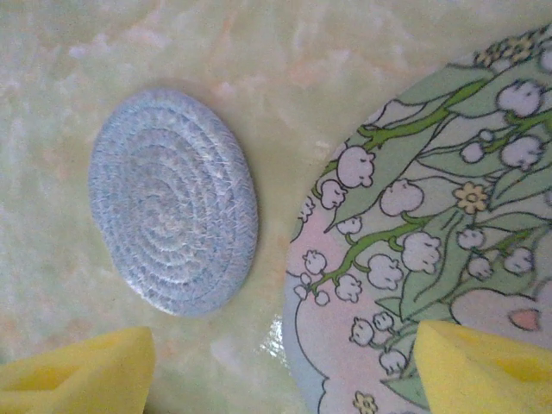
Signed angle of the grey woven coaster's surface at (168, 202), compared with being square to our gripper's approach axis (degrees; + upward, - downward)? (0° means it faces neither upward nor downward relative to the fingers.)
16
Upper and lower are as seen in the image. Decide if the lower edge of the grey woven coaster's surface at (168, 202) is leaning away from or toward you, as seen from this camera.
away
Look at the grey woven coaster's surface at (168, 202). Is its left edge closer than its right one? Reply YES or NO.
NO
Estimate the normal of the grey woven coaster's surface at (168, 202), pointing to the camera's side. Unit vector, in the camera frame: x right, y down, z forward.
x=-0.52, y=0.15, z=-0.84
